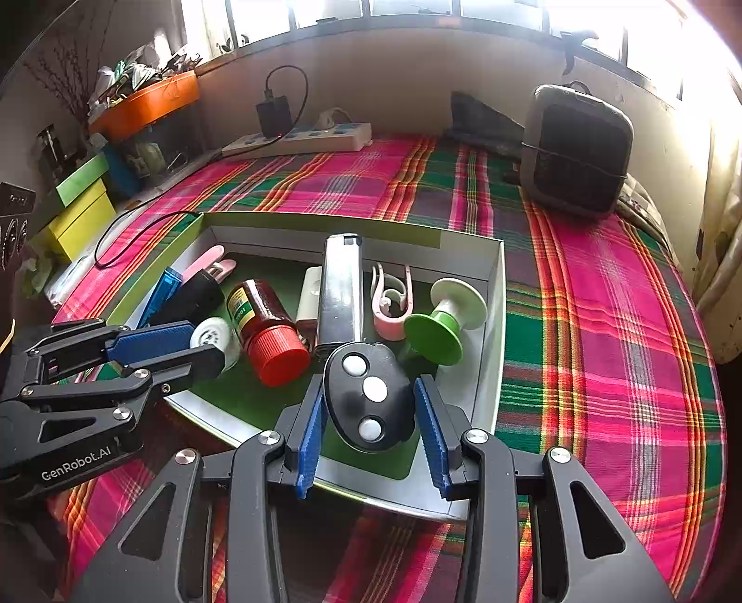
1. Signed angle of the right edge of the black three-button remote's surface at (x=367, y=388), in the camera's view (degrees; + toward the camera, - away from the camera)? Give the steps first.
Normal (right, down, forward): x=0.27, y=-0.54, z=-0.80
Result: -16
